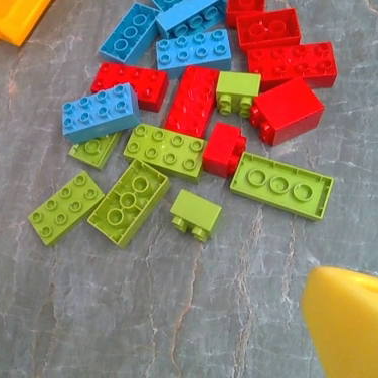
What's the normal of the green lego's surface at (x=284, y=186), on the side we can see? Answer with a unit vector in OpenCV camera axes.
(-0.09, -0.29, -0.95)
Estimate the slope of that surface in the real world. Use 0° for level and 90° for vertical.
1°
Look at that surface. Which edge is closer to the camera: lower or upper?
The lower edge
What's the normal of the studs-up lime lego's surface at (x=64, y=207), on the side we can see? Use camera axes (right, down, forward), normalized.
(-0.10, -0.29, -0.95)
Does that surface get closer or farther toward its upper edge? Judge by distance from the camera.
Farther
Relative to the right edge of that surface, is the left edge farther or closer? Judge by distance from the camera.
Farther
